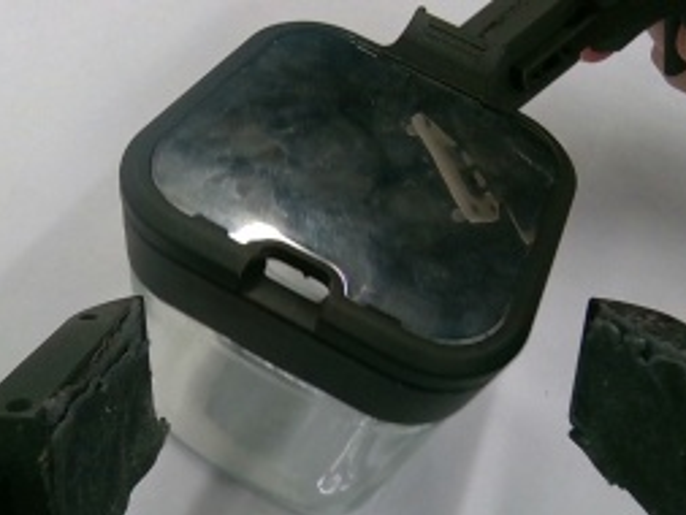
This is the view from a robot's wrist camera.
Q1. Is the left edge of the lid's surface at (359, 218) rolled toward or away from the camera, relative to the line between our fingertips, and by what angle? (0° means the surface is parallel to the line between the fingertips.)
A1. toward by 10°

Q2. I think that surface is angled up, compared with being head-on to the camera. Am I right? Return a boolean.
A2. true

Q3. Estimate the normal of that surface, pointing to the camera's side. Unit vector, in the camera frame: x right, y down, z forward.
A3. [0.22, -0.62, -0.75]

